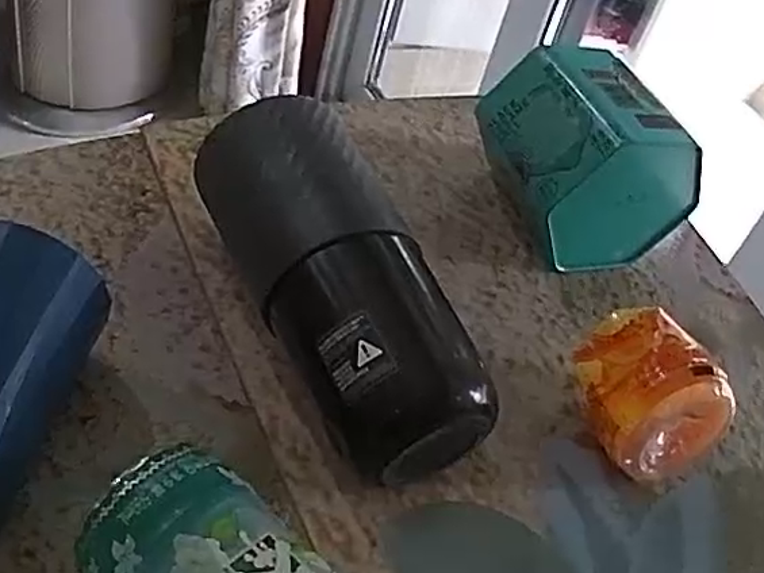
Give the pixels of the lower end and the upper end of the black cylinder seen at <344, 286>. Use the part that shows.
<444, 469> and <241, 107>
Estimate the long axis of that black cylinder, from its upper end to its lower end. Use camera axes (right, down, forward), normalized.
[0.44, 0.76, -0.47]
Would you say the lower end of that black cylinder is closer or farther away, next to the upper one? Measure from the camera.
Closer.
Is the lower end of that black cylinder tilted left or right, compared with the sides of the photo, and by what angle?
29 deg right.
